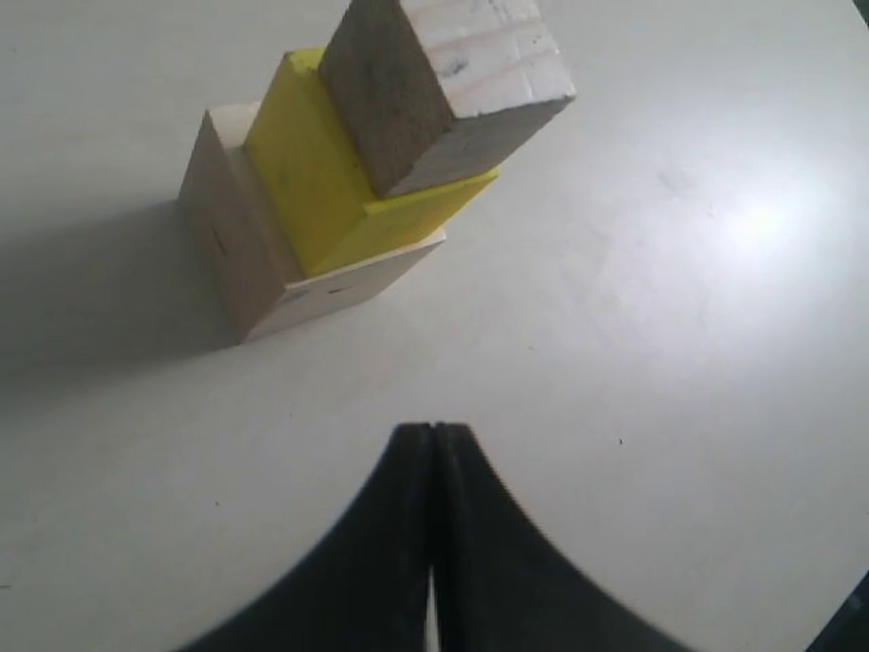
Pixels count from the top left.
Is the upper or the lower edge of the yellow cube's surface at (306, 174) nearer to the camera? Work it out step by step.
Normal (right, down, forward): x=-0.76, y=0.34, z=-0.56
Result: upper
